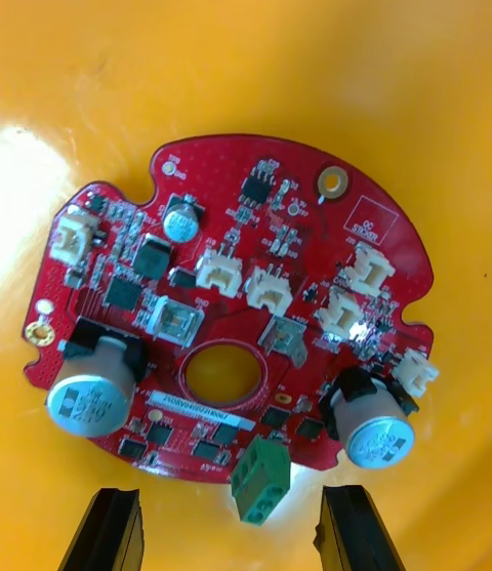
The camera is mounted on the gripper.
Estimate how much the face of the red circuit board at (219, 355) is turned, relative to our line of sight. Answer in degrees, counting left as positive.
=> -4
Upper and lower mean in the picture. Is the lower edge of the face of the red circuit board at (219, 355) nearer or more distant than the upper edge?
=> More distant
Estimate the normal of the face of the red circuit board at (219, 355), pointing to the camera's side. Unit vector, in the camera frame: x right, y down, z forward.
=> x=0.11, y=0.41, z=-0.90
